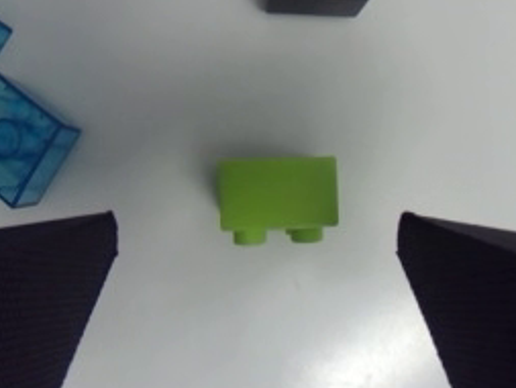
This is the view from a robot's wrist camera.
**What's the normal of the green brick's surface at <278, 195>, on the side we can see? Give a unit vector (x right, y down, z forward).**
(0.04, 0.04, -1.00)

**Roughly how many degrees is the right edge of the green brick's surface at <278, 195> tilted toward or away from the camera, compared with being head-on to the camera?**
5° away from the camera

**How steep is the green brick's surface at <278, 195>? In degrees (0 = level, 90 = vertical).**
0°

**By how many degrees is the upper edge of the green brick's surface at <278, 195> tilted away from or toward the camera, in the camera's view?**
3° toward the camera

